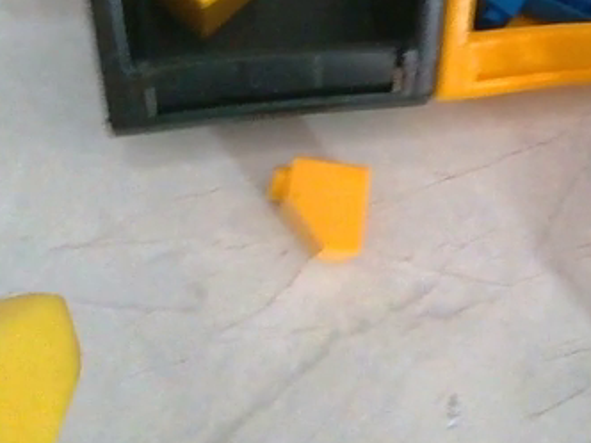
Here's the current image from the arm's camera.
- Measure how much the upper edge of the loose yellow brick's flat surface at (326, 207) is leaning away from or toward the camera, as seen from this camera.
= away by 10 degrees
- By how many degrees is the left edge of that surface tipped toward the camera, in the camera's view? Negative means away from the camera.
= 8
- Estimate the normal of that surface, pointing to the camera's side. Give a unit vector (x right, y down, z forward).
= x=0.10, y=-0.15, z=-0.98
